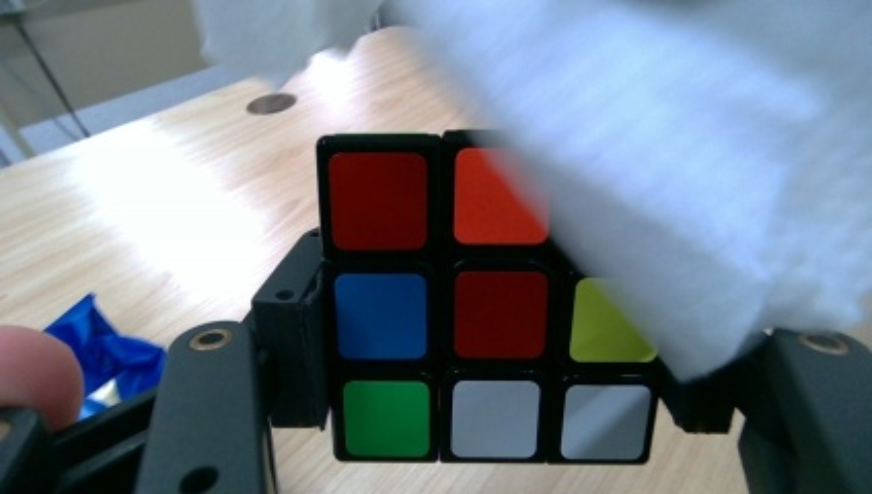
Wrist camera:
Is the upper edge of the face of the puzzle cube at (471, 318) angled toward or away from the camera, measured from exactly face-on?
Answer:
toward the camera
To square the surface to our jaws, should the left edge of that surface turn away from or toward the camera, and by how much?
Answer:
turn it toward the camera by 2 degrees
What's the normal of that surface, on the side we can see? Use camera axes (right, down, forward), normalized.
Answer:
[-0.03, 0.17, -0.99]
